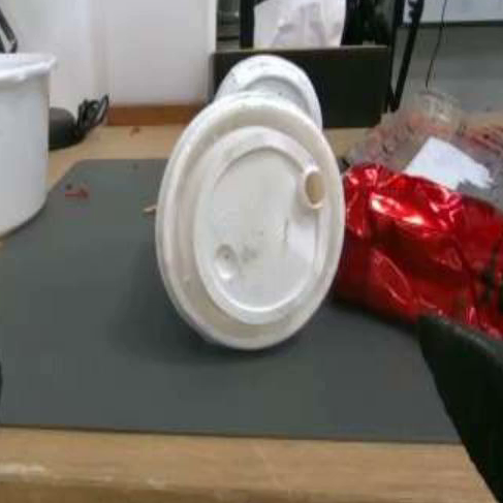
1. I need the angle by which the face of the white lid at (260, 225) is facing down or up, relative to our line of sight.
Down by 7 deg.
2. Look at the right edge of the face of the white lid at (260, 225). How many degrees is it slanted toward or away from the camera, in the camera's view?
Away by 19 deg.
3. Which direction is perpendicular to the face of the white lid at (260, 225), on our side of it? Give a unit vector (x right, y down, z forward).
x=0.31, y=0.14, z=-0.94
